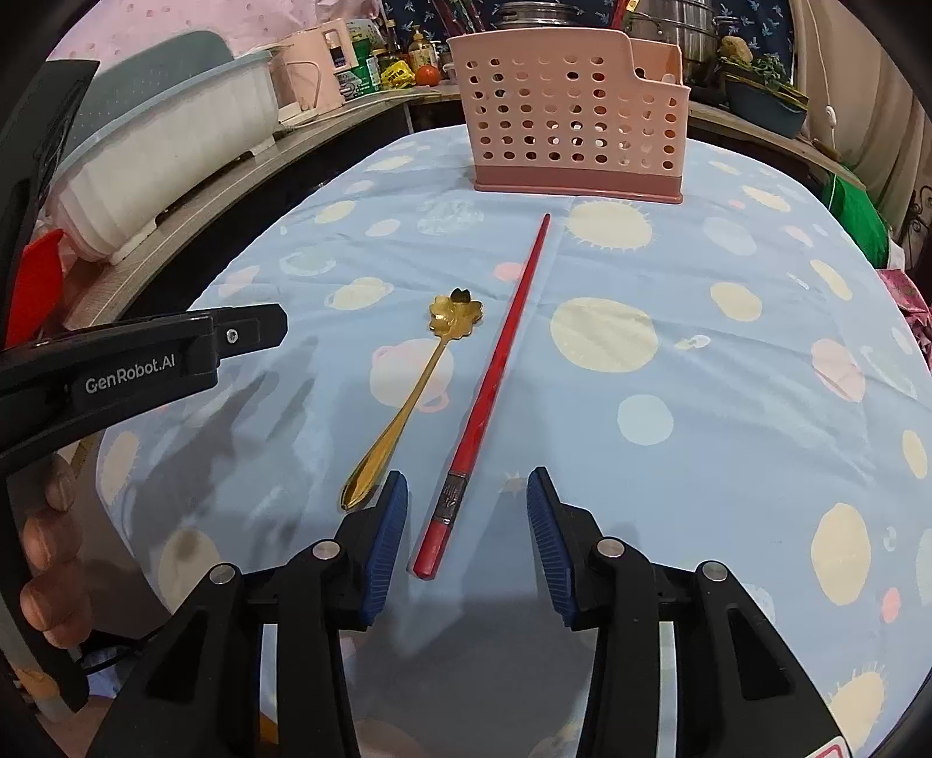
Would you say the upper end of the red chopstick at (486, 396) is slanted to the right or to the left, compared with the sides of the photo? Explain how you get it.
Ends: upper (547, 213); lower (421, 578)
Result: Right.
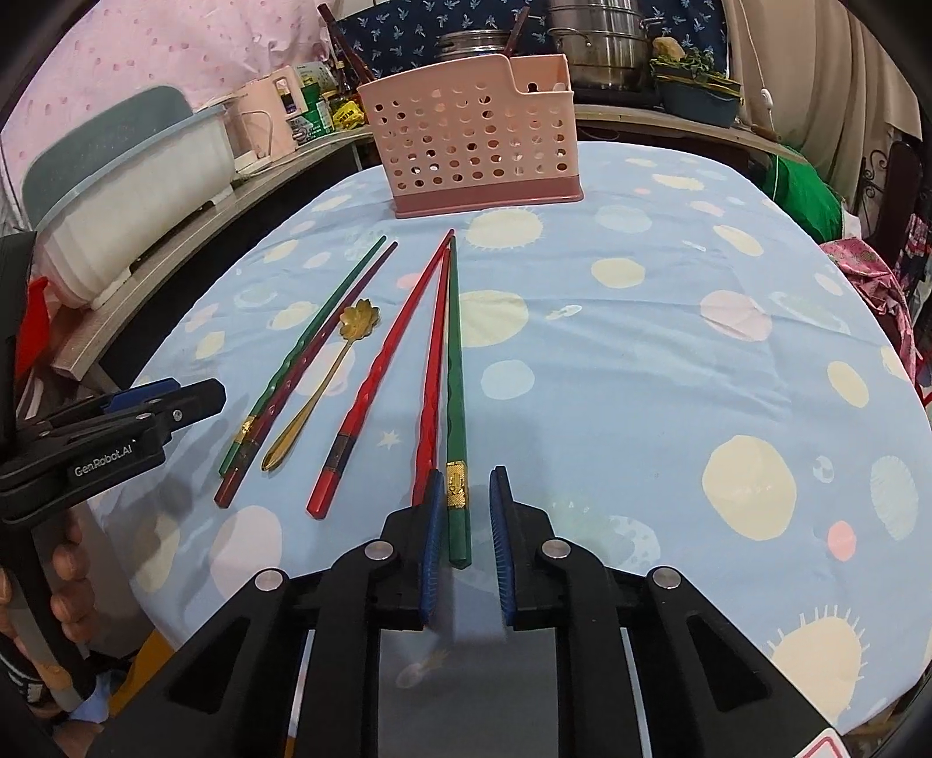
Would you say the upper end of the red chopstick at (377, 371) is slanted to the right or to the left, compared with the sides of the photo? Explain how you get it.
Ends: upper (452, 230); lower (313, 517)
Result: Right.
